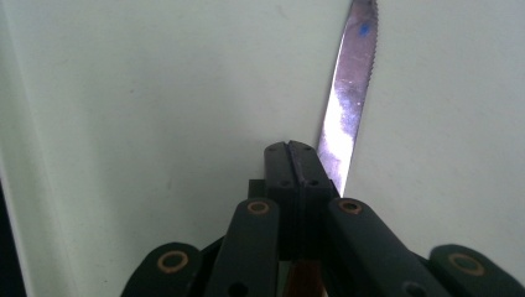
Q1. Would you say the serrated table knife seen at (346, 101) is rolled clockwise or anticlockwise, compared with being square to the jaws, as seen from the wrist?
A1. Clockwise

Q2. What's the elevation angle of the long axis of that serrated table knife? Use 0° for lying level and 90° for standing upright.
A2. 0°

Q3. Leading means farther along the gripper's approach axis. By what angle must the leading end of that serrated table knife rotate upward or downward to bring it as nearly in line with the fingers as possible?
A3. Turn it 66° downward

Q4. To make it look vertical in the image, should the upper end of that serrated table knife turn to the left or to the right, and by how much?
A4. Turn it 12° to the left

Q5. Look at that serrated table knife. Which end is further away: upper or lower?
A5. The upper end

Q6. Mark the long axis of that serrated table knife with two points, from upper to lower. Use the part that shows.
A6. (367, 0) and (326, 190)

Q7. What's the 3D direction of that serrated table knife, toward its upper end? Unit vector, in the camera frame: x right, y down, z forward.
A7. [0.24, -0.96, 0.11]

